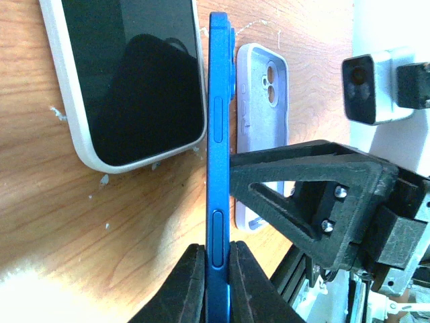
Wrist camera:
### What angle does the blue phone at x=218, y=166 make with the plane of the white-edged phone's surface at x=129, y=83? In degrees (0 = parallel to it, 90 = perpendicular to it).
13 degrees.

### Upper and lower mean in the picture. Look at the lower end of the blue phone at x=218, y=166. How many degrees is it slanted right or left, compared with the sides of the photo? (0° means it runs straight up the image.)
Left by 1 degree.

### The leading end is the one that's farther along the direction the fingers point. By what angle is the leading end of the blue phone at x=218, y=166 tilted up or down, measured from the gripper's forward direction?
Up by 50 degrees.

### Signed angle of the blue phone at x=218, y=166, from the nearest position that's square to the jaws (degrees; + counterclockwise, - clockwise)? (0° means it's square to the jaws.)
-2

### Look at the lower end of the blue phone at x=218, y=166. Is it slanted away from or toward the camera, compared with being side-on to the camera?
Toward.

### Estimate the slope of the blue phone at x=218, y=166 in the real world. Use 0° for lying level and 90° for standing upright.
12 degrees.

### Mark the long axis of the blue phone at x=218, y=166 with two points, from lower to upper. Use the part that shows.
x=215, y=322 and x=221, y=12

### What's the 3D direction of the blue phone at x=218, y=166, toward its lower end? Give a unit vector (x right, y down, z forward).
x=-0.02, y=0.96, z=-0.27

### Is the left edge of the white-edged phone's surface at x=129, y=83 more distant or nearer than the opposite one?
Nearer.

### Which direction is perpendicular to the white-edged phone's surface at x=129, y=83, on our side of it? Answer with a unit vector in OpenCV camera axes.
x=0.80, y=0.08, z=-0.59

